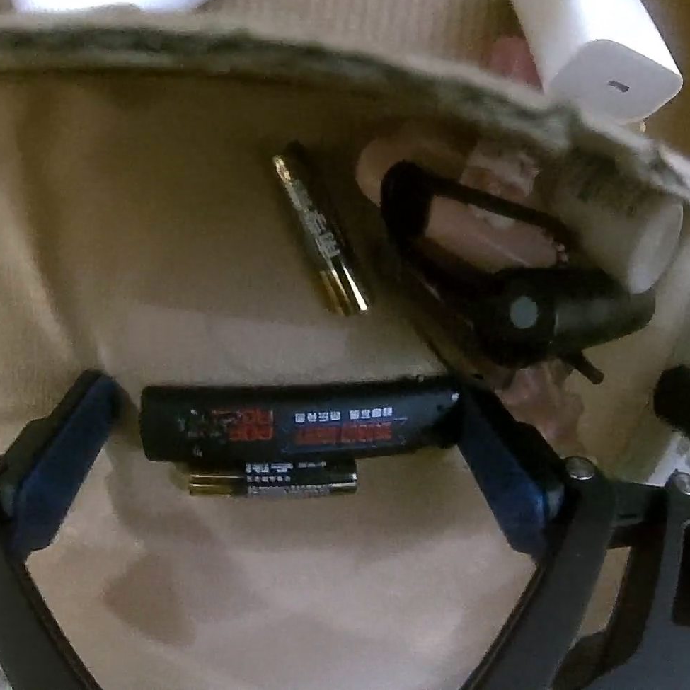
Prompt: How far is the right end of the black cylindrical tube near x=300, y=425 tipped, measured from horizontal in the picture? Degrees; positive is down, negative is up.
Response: -3

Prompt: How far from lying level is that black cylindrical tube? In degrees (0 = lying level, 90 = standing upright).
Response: 2 degrees

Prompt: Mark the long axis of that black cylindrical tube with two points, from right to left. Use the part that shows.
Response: x=460, y=407 and x=138, y=427

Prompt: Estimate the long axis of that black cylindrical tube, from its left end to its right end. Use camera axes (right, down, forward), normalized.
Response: (0.99, -0.06, 0.16)

